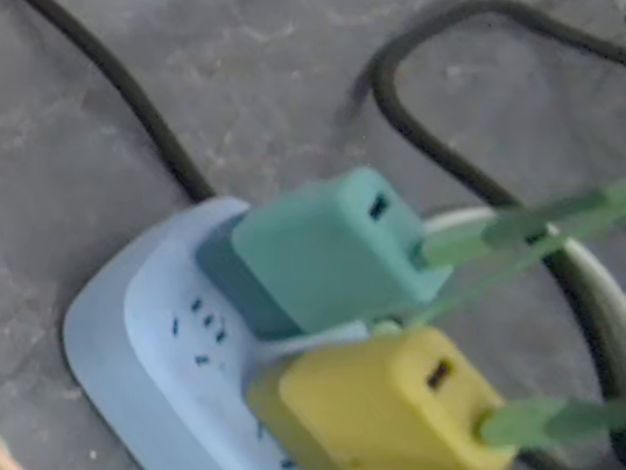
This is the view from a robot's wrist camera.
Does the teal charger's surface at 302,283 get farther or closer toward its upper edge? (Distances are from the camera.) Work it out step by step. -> Normal (right, down, forward): [-0.31, 0.45, -0.84]
Result: closer
